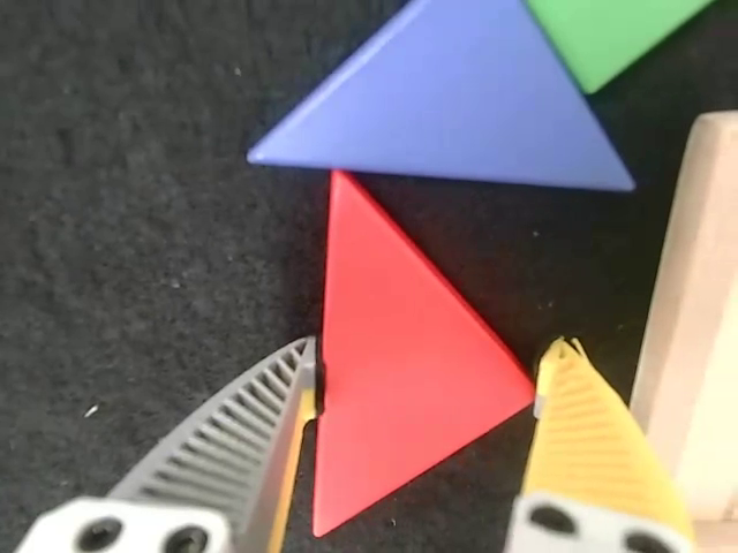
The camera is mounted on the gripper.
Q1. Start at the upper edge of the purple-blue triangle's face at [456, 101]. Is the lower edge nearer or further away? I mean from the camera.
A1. Further away

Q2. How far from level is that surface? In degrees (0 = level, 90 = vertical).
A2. 4°

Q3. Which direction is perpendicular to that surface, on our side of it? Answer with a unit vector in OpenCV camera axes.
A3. x=0.01, y=0.53, z=-0.85

